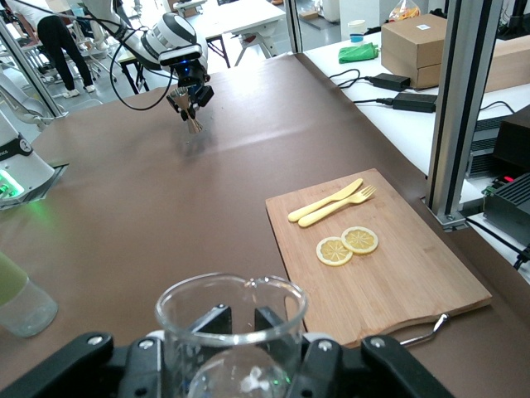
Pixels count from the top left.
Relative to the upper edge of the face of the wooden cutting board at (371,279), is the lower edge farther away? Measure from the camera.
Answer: No.
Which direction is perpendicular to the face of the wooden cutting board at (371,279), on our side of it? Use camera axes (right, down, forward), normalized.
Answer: [-0.20, -0.76, -0.62]
